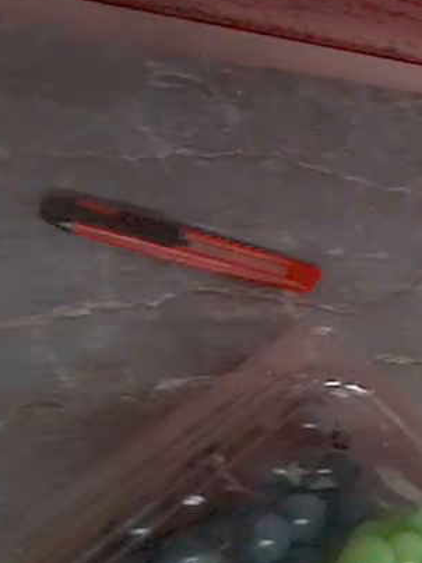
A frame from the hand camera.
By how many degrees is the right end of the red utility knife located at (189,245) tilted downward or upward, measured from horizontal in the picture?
downward by 16°
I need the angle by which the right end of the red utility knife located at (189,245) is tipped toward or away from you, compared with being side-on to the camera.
away from me by 6°
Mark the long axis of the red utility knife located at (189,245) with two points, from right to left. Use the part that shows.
(317,283) and (41,202)
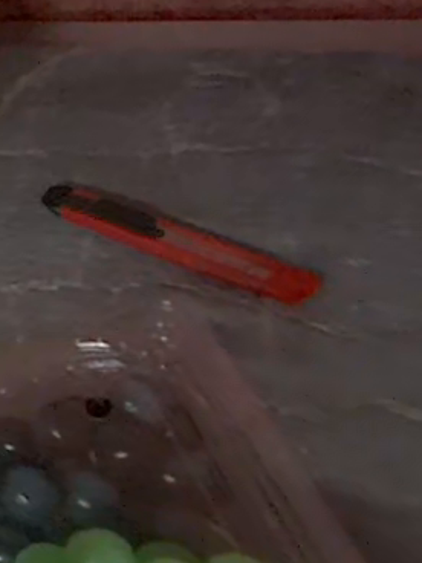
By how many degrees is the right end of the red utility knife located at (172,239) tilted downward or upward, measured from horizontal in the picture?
downward by 21°
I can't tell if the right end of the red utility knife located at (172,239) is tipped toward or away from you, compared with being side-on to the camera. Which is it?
toward me
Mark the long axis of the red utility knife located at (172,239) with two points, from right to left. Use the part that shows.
(315,295) and (46,190)
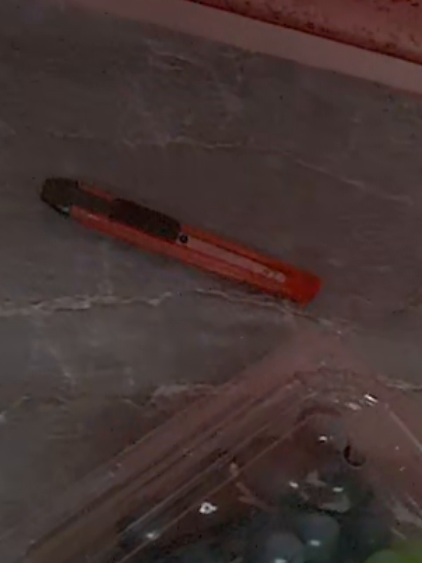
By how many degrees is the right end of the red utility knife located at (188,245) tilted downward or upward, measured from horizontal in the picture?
downward by 21°
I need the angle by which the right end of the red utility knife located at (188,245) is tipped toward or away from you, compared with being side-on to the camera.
away from me by 3°
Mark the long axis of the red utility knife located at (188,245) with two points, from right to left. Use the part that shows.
(317,296) and (40,187)
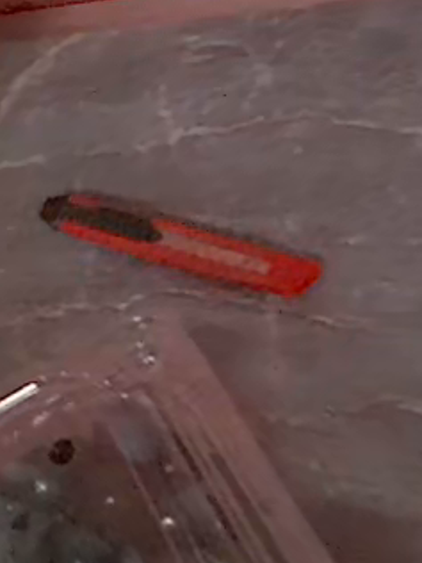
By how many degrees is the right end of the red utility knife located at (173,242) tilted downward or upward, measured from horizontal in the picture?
downward by 16°
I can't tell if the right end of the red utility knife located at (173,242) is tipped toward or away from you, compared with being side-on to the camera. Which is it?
toward me
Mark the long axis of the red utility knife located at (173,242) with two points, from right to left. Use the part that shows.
(318,284) and (42,204)
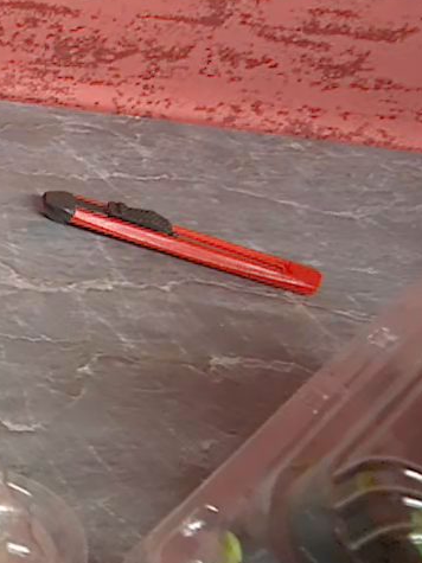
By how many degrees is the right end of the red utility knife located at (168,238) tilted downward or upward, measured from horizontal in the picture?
downward by 17°
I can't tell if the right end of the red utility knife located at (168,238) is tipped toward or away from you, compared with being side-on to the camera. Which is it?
away from me
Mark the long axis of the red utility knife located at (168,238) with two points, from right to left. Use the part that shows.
(319,285) and (40,197)
